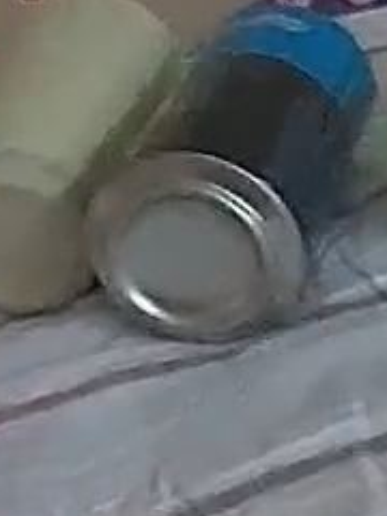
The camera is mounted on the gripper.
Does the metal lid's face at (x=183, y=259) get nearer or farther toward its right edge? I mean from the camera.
nearer
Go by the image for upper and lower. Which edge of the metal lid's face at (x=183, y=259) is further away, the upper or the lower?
lower
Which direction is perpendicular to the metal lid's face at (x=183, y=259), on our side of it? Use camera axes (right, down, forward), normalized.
x=-0.34, y=0.46, z=-0.82
